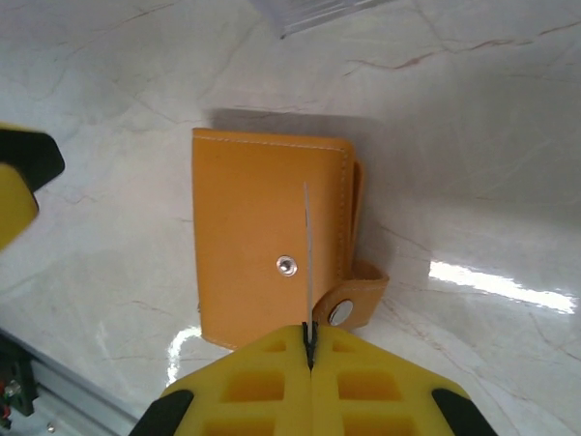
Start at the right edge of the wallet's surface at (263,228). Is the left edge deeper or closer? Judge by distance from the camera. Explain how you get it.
Normal (right, down, forward): (-0.49, 0.28, -0.82)
Result: Deeper
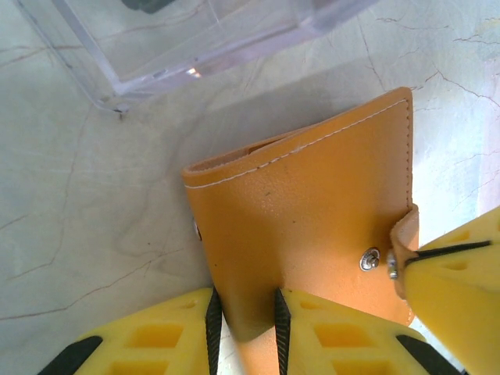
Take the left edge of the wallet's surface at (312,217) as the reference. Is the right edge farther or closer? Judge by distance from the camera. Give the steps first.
Normal (right, down, forward): (0.47, 0.26, -0.84)
Result: Farther
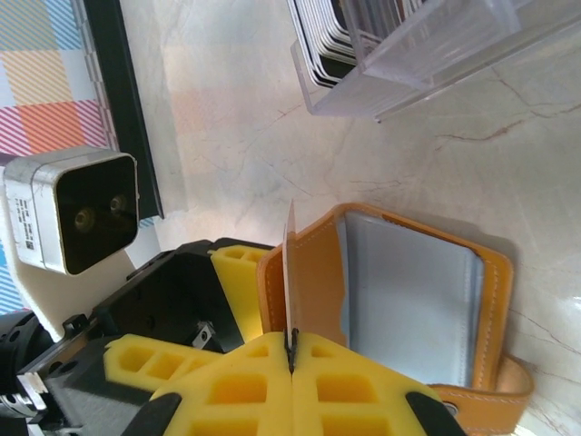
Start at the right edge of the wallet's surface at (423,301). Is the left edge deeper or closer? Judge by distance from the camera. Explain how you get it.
Normal (right, down, forward): (-0.74, 0.20, -0.64)
Result: Deeper
